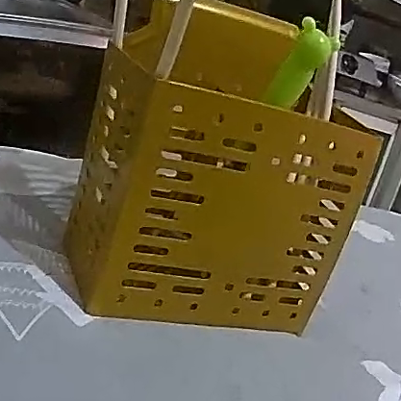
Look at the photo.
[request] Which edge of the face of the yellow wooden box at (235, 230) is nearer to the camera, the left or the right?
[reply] The left edge
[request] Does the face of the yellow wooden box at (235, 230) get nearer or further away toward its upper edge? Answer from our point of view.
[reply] Nearer
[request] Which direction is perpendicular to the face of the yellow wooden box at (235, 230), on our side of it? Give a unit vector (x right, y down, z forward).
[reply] (0.38, 0.46, -0.81)
